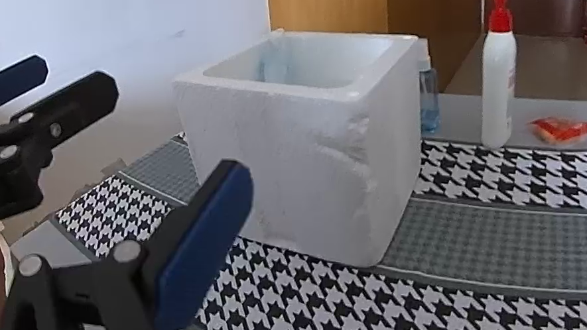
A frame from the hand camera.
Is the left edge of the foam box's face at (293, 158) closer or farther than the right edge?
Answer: farther
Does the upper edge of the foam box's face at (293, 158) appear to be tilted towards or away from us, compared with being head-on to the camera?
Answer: towards
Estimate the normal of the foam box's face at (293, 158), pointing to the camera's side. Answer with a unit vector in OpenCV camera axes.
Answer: x=-0.46, y=0.51, z=-0.72
